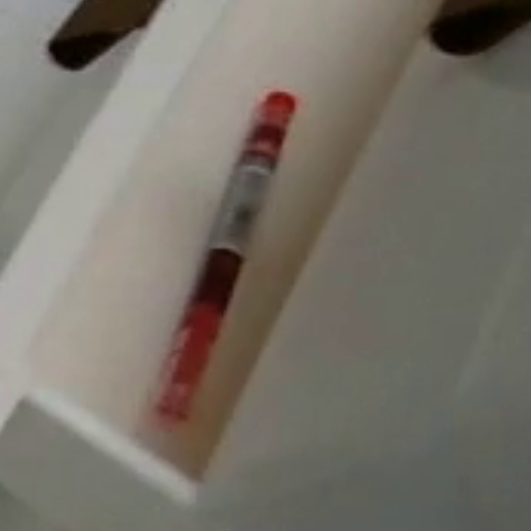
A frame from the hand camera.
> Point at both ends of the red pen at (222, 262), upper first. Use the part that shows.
(281, 92) and (165, 425)
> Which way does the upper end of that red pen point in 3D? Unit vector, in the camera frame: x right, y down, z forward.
[0.25, -0.83, 0.49]
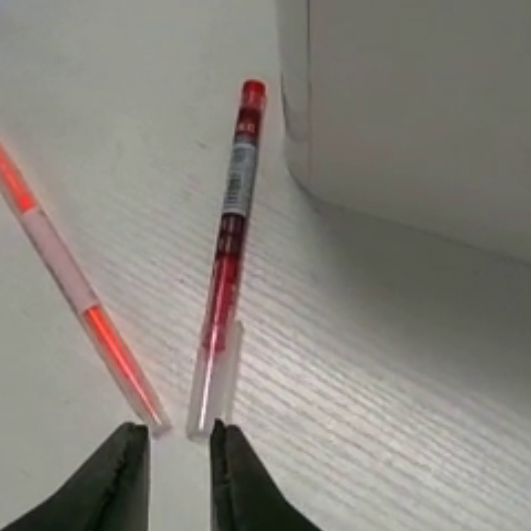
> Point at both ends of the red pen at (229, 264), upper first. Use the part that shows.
(253, 81) and (206, 441)
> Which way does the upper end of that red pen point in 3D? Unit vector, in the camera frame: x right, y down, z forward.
[0.11, -0.94, 0.33]
